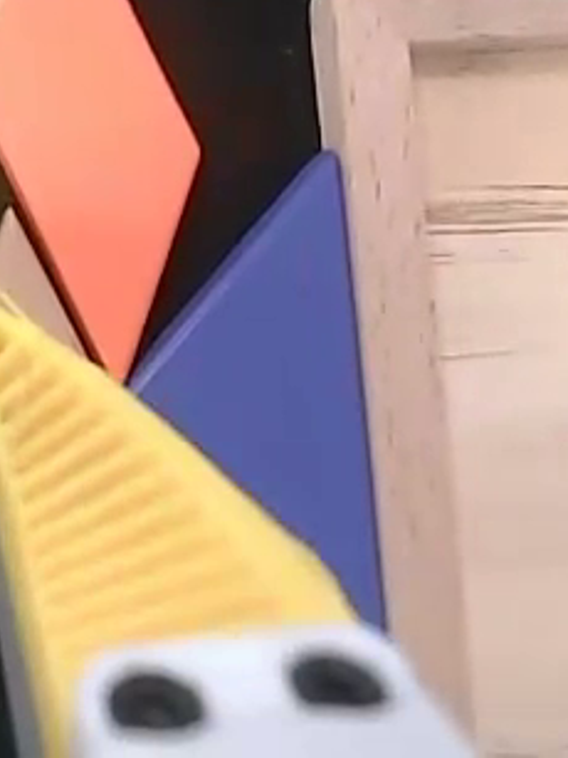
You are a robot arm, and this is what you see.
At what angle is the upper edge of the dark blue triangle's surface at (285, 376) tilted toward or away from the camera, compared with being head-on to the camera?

toward the camera by 2°

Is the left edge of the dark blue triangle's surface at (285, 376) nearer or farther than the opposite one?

nearer

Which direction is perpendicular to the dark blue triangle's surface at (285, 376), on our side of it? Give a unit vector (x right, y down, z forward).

(0.33, 0.03, -0.94)

